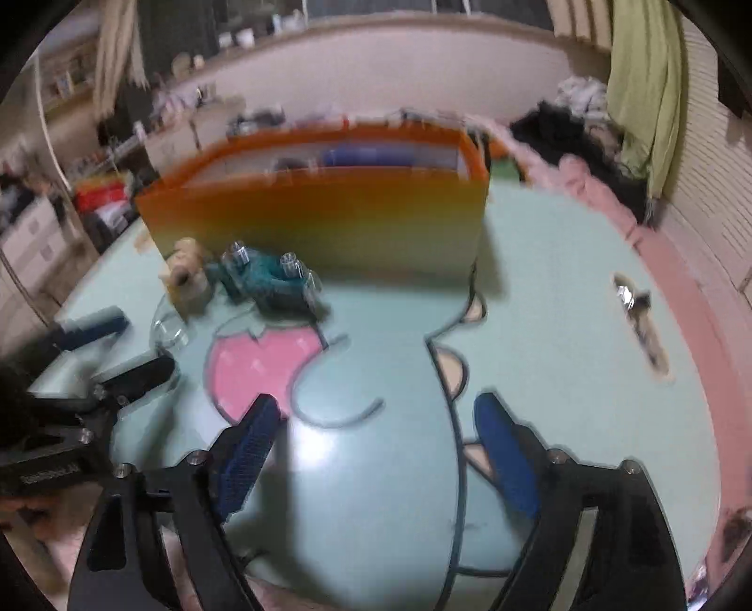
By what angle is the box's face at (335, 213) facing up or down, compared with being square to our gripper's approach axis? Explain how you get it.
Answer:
Normal (right, down, forward): [-0.14, 0.74, -0.66]
Fingers: [0.00, -0.21, 0.98]
Result: 36 deg down
